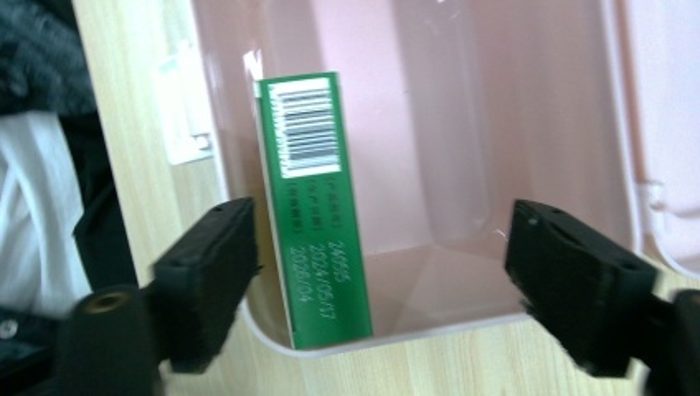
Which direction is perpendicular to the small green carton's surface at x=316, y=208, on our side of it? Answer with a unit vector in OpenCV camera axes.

[0.04, 0.10, -0.99]

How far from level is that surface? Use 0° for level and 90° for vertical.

3 degrees

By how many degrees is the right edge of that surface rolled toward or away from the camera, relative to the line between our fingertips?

away by 2 degrees

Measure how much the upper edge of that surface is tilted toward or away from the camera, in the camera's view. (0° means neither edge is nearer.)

toward by 7 degrees

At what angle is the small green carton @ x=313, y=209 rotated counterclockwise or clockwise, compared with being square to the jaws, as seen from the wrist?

counterclockwise by 8 degrees

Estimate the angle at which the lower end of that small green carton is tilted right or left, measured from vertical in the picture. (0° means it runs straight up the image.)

right by 9 degrees

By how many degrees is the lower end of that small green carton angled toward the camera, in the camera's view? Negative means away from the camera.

-8

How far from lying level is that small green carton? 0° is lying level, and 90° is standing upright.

2 degrees

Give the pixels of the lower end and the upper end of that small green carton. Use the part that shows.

x=334, y=344 and x=293, y=76

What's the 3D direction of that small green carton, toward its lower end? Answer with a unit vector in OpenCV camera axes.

[0.14, 0.99, 0.10]

